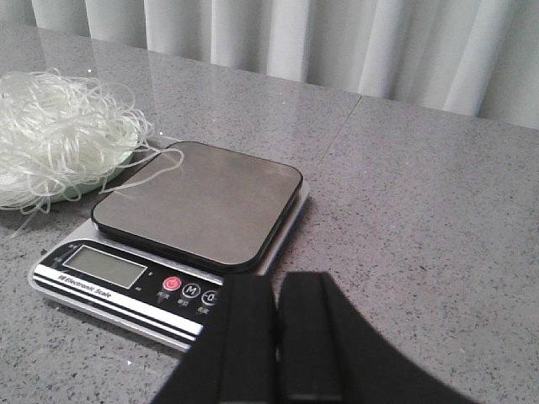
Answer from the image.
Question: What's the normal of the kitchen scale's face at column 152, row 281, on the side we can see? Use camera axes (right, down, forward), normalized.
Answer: x=0.03, y=-0.74, z=-0.68

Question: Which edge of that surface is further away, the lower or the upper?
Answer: the upper edge

